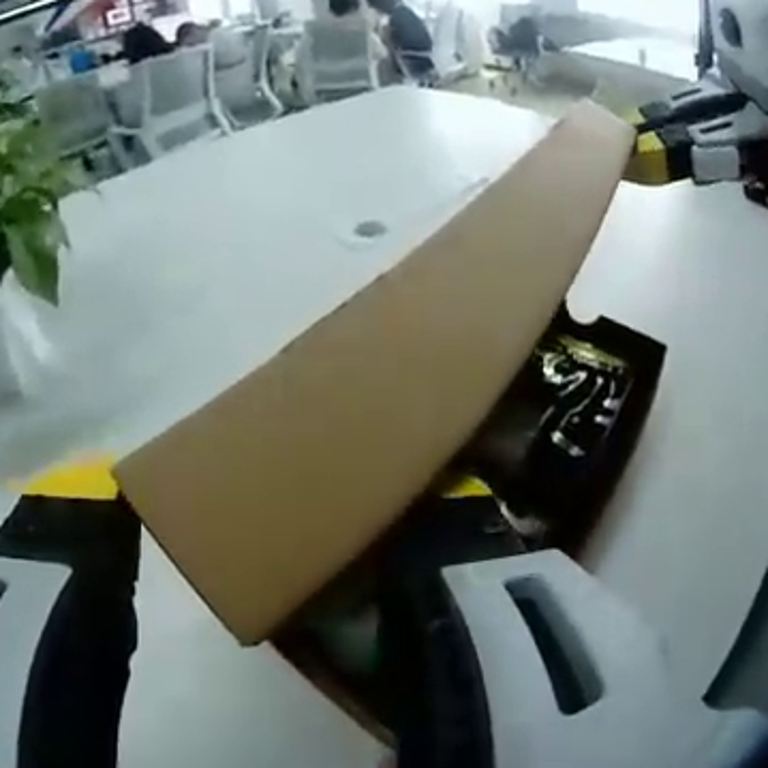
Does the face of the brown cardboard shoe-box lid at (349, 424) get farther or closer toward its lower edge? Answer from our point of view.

Closer.

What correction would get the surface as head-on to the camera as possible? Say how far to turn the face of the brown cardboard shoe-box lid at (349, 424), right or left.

Turn it 9 degrees left.

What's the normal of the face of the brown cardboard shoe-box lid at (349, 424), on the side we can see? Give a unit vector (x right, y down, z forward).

(0.21, -0.43, -0.88)

